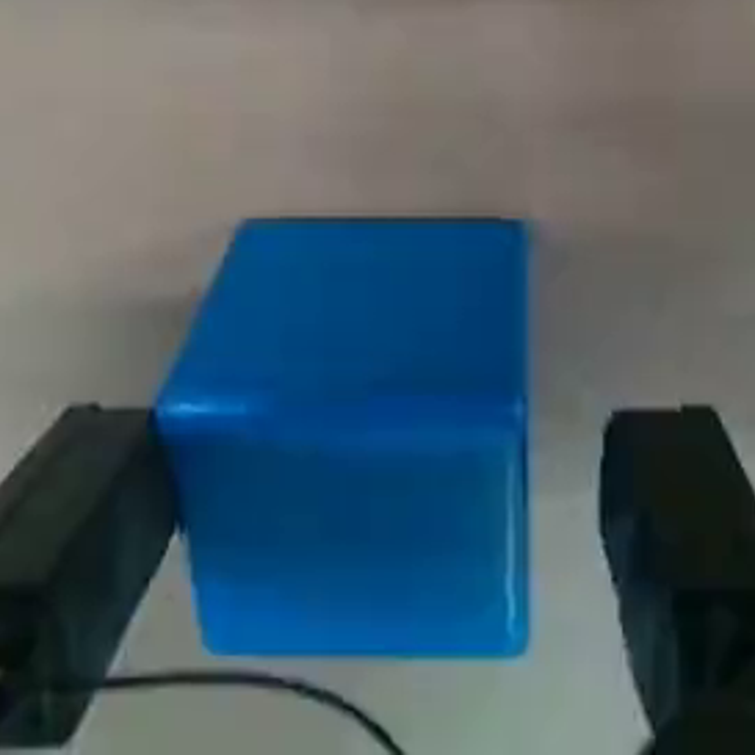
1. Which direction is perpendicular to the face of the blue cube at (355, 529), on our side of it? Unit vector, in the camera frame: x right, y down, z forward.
x=-0.13, y=0.61, z=-0.78
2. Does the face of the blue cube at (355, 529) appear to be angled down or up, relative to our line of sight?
down
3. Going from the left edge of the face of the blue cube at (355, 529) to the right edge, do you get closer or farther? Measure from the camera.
closer
